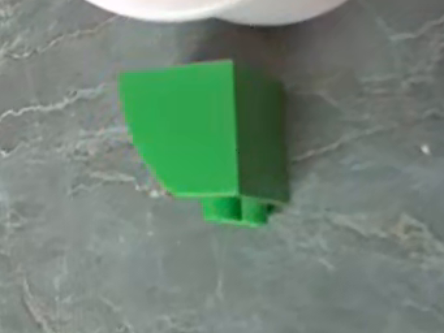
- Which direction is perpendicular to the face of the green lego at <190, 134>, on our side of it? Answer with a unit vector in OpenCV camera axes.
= x=-0.40, y=-0.08, z=-0.91
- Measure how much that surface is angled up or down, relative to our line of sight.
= up by 7 degrees
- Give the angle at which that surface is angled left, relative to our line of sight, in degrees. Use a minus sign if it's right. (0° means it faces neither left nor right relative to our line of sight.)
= 25
